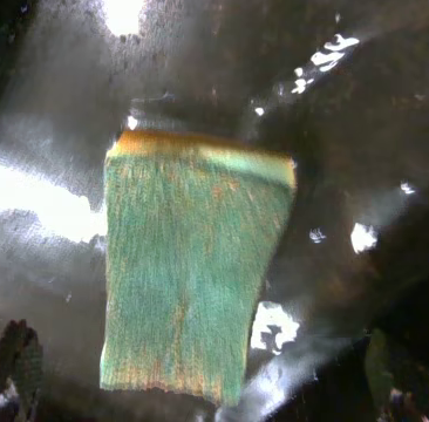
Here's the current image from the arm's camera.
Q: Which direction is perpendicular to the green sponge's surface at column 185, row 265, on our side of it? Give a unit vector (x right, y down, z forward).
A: x=-0.06, y=0.41, z=-0.91
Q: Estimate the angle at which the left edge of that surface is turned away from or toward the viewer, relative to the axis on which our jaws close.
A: Away from the viewer by 4°
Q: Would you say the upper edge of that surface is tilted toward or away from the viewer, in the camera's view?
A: Toward the viewer
